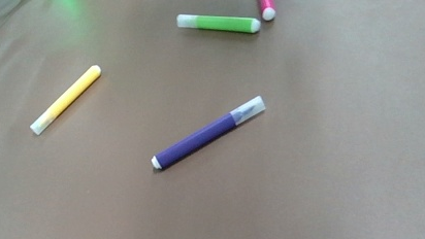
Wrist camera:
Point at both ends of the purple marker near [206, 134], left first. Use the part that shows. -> [153, 165] and [263, 101]
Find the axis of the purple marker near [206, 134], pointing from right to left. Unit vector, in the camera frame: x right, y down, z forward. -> [-0.86, 0.48, -0.16]
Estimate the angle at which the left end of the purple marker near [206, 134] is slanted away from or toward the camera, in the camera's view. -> 8° toward.
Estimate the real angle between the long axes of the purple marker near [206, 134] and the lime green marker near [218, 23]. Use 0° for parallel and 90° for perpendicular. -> 60°.
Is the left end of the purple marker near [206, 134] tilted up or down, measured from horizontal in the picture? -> Down.
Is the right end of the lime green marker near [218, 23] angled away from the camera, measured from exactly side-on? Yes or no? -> No.
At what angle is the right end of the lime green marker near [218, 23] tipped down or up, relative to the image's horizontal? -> 4° down.
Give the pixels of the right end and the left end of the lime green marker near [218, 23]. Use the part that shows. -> [259, 26] and [176, 20]
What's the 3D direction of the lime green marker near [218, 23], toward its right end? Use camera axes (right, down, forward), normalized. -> [0.79, 0.19, -0.59]
